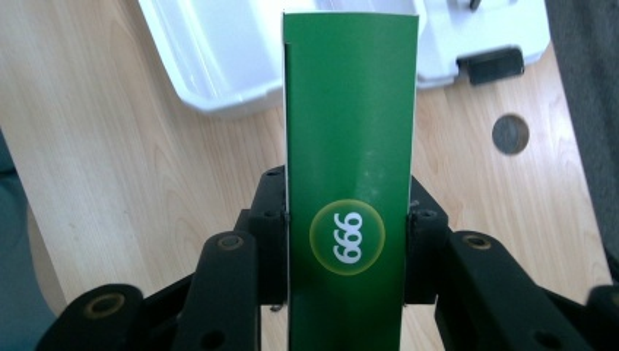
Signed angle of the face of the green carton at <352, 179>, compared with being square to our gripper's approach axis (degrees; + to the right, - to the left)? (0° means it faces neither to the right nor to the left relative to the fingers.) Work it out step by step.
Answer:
Normal (right, down, forward): (-0.02, 0.17, -0.98)
Fingers: (-0.01, -0.31, 0.95)
Result: -2
